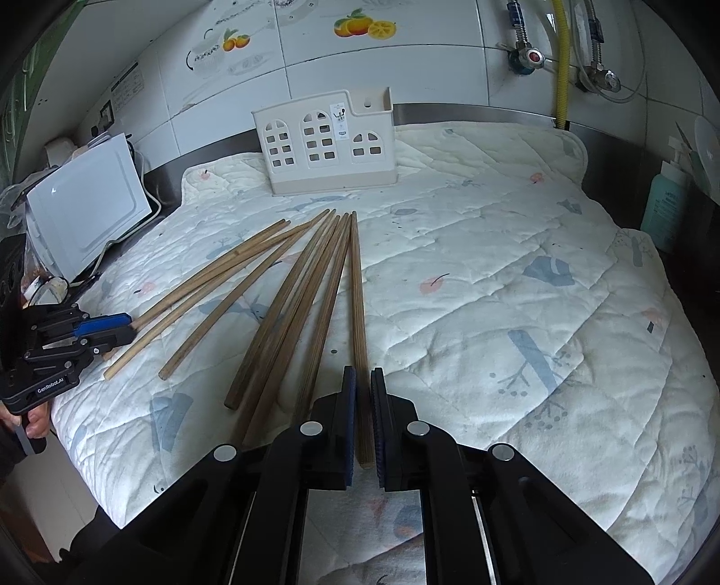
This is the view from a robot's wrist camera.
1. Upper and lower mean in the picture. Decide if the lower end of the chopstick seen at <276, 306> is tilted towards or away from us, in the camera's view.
towards
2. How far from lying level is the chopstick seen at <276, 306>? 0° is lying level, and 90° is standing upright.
1°
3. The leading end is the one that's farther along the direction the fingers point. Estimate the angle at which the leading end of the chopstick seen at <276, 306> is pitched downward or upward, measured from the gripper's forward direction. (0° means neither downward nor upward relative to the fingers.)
29° up
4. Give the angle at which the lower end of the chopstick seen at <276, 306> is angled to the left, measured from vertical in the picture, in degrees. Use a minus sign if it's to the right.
28
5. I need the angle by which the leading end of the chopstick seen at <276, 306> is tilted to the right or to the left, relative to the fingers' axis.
12° right
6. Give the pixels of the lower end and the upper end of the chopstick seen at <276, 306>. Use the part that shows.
<227, 407> and <333, 209>
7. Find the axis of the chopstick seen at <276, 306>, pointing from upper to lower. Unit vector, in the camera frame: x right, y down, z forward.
[-0.18, 0.65, -0.74]
